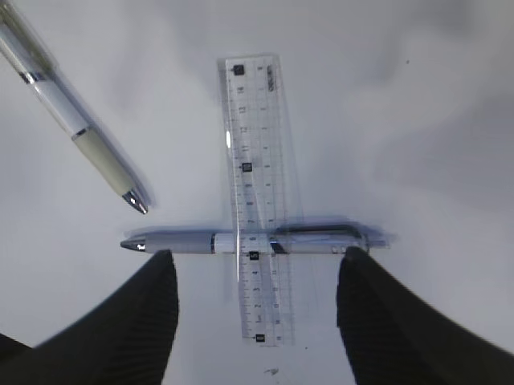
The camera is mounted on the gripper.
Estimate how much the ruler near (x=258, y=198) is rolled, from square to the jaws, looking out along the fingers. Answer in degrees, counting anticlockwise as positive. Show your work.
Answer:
Ends: upper (x=252, y=55); lower (x=264, y=346)
Axis, lower to upper (right, down, forward): (-0.04, -0.97, -0.26)
Fingers: (-0.02, -0.45, 0.89)
Result: 2
